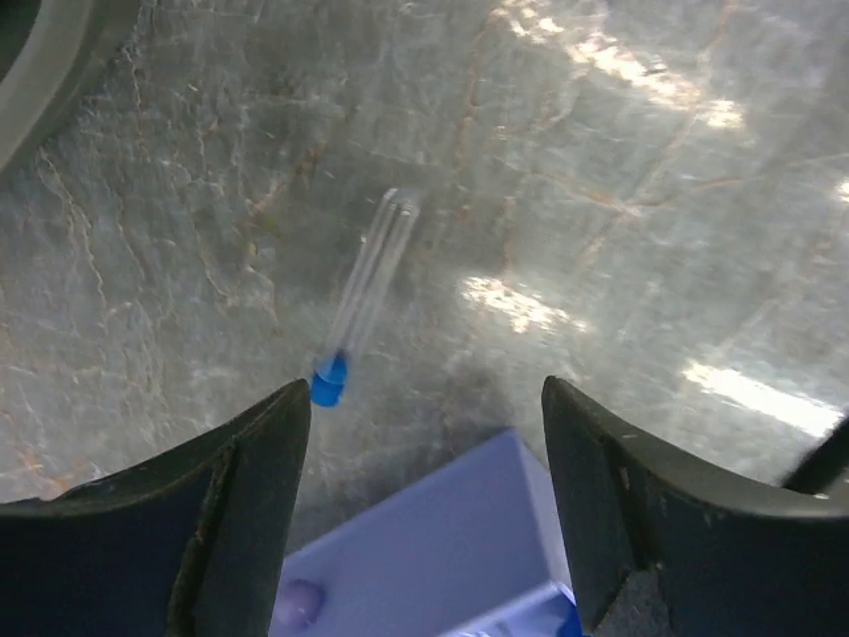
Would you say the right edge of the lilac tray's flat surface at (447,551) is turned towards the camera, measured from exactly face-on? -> yep
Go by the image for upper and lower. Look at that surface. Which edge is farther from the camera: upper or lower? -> upper
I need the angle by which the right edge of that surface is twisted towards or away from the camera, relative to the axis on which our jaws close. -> 37° towards
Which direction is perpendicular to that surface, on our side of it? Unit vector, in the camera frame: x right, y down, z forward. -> (-0.61, -0.72, -0.33)
